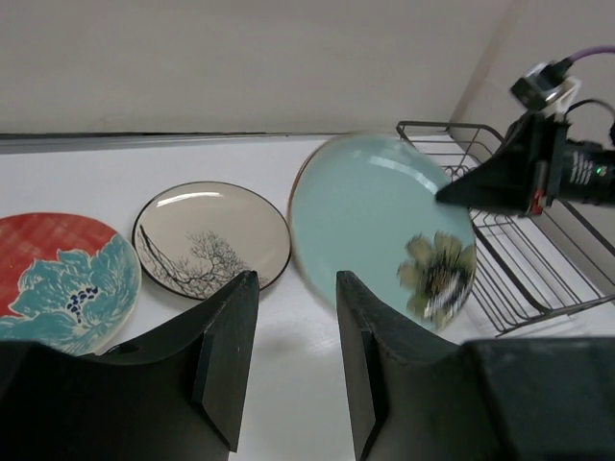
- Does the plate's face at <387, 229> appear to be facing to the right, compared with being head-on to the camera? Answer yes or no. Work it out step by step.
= Normal (right, down, forward): x=0.35, y=-0.31, z=-0.89
Result: Yes.
